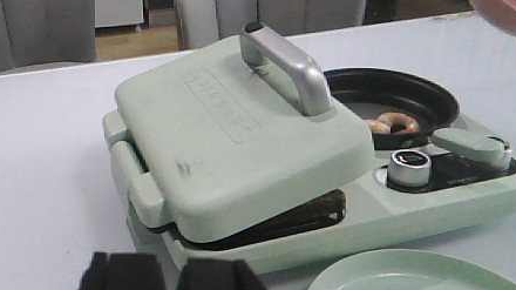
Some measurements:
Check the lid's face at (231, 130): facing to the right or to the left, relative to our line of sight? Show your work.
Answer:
Normal (right, down, forward): [-0.20, -0.78, -0.59]
Result: To the left
